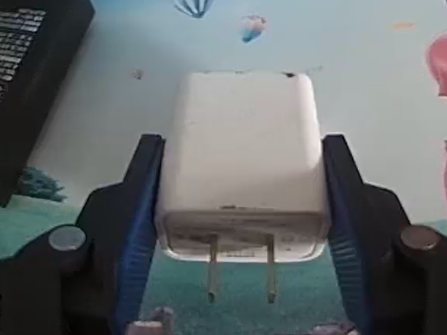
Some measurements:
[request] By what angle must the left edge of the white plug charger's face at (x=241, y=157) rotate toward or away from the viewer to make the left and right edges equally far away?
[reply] turn it 2 degrees toward the viewer
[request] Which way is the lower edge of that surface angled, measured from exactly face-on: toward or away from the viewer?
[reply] toward
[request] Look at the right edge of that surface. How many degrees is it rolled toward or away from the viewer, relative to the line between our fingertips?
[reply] 2 degrees toward
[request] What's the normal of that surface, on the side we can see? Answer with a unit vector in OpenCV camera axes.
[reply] x=-0.06, y=-0.49, z=-0.87
